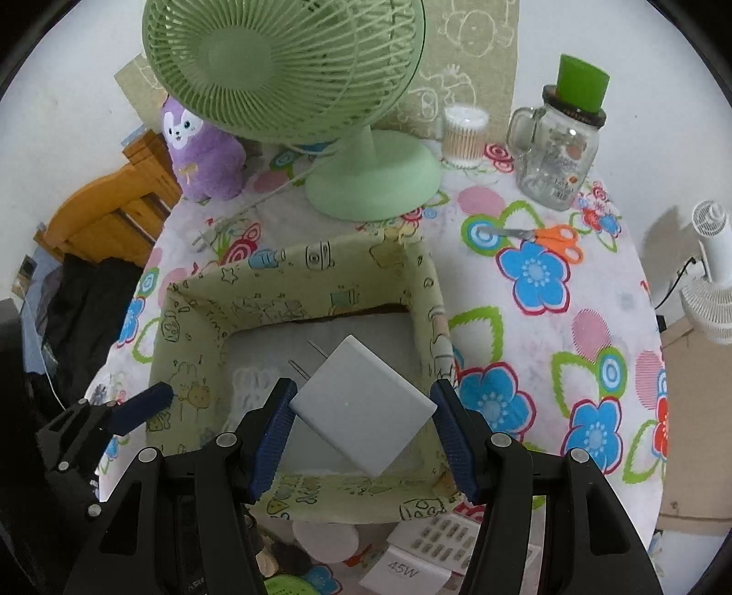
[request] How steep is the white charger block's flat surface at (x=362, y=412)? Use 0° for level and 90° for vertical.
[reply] 8°
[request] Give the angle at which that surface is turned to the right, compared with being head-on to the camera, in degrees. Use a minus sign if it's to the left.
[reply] -2
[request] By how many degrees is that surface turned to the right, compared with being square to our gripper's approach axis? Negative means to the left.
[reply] -3
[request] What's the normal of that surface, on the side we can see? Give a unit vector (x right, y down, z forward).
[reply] [-0.03, -0.39, -0.92]
